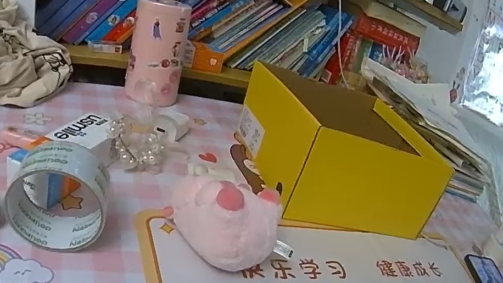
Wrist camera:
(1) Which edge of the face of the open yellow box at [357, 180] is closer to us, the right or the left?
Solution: The left edge
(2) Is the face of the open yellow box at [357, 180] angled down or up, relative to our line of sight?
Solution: Down
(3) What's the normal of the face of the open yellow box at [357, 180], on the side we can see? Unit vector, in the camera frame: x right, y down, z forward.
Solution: [0.28, 0.47, -0.83]
